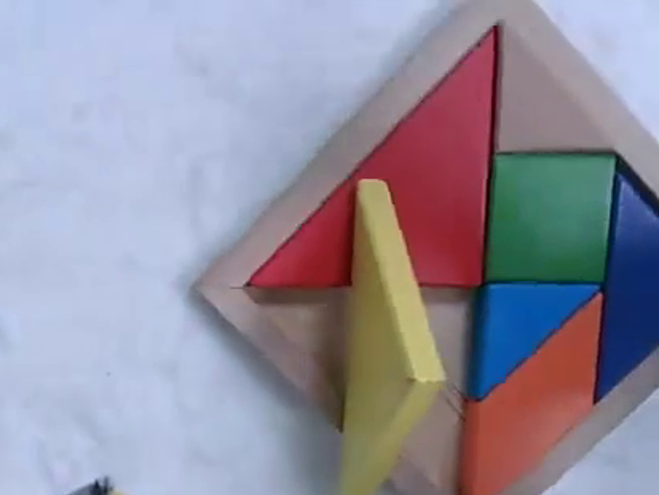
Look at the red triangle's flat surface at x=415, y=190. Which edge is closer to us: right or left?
the left edge
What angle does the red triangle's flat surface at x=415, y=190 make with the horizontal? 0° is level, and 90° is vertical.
0 degrees
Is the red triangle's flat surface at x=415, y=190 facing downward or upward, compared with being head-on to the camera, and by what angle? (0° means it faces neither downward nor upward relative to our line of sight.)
upward by 5 degrees
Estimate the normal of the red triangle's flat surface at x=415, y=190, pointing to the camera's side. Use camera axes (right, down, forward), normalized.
(0.23, -0.02, -0.97)
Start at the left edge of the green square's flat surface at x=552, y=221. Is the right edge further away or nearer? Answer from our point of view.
further away
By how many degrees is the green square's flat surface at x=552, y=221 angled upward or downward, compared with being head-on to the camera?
upward by 2 degrees
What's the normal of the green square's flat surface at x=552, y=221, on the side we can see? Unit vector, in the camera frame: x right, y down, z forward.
(0.22, -0.02, -0.98)
